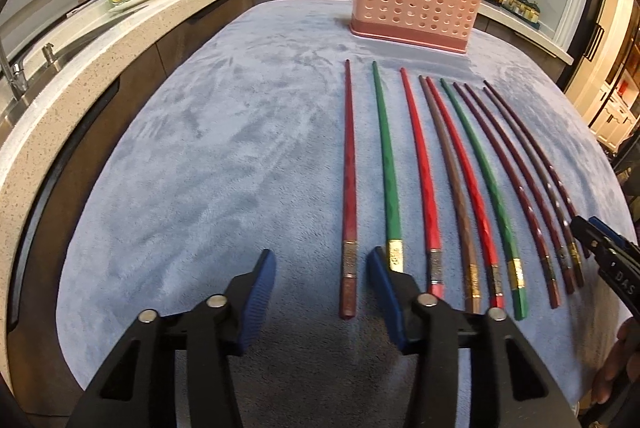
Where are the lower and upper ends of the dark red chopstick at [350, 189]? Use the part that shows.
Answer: [347, 319] and [347, 59]
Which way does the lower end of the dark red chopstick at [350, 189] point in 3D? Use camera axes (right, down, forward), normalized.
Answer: (-0.07, 0.88, -0.48)
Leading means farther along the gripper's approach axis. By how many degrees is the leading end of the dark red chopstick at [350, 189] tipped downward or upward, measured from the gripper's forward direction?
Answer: upward by 40°
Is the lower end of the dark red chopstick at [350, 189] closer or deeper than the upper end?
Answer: closer
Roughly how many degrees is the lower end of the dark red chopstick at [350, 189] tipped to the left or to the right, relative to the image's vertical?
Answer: 0°
